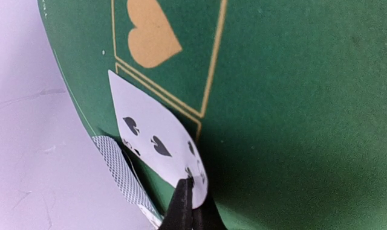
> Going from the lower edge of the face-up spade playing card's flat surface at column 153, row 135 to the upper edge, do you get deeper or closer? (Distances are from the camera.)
Closer
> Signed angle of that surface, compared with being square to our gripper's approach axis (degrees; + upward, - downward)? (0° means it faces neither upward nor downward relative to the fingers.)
-4
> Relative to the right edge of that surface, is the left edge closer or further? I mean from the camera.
Further
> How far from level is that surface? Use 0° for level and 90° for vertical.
2°
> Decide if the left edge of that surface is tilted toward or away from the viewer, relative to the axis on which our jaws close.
Away
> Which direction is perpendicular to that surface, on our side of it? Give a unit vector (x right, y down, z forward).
[-0.66, 0.47, -0.59]
